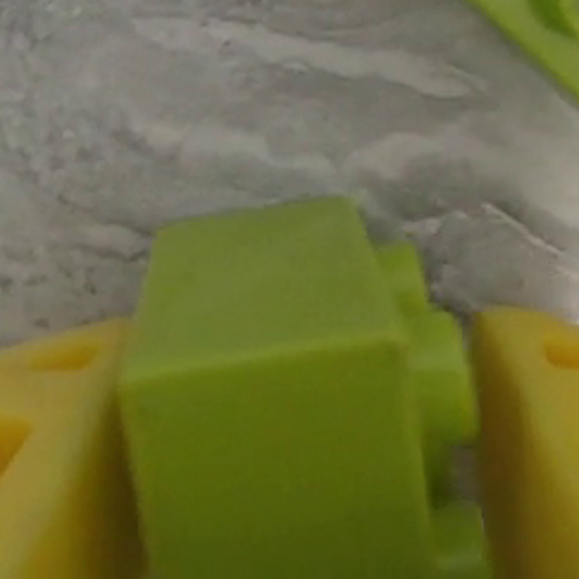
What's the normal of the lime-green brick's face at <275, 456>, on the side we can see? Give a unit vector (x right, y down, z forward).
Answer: x=0.04, y=0.39, z=-0.92
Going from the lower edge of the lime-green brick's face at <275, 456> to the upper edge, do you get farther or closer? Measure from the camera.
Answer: Closer.
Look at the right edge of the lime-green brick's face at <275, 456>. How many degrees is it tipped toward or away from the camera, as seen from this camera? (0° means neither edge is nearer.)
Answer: Away by 2°.
